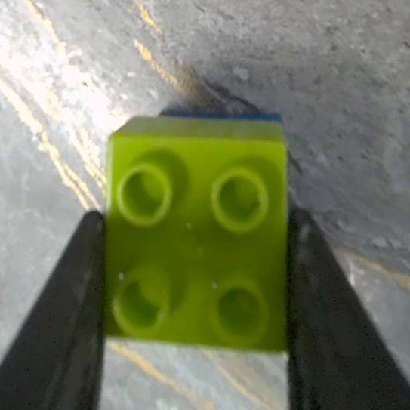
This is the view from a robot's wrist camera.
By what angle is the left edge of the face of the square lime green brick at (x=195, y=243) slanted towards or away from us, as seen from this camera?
away by 6°
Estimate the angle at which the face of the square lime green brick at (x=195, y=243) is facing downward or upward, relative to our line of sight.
down by 21°
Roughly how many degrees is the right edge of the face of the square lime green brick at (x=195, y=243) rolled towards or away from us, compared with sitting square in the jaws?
towards by 5°
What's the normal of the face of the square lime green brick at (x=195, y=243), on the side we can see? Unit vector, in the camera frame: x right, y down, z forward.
[-0.08, 0.30, -0.95]
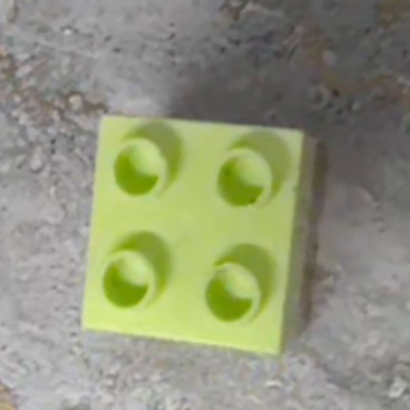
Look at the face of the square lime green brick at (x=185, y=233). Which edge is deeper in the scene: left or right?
left
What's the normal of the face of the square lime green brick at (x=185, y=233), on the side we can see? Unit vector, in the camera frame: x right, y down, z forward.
[-0.16, -0.04, -0.99]
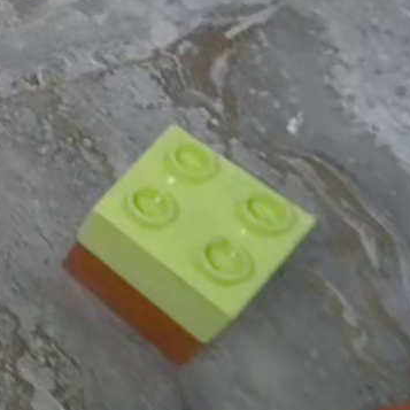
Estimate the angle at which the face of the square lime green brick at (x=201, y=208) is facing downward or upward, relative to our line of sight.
up by 25°
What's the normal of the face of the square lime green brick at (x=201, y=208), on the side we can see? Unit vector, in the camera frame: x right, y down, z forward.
[0.31, -0.41, -0.86]
